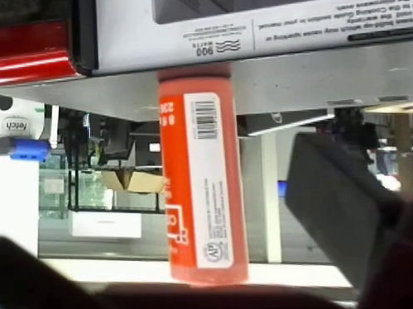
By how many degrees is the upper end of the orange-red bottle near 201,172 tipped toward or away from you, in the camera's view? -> away from me by 2°
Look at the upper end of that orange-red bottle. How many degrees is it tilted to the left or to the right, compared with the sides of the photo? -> to the left by 5°
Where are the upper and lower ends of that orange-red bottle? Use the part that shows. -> 191,66 and 212,284
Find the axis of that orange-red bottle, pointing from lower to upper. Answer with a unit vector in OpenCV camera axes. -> [-0.08, -1.00, 0.05]
